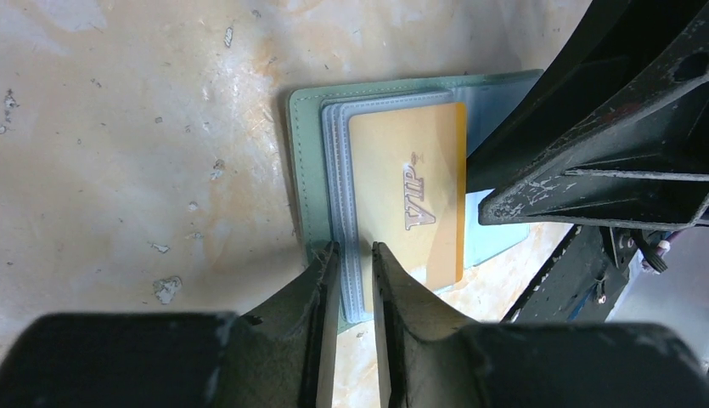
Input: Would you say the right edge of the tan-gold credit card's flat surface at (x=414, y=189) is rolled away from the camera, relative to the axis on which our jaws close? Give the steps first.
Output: Normal (right, down, forward): (0.43, 0.24, -0.87)
Line between the fingertips: (1.00, 0.00, 0.00)
Result: yes
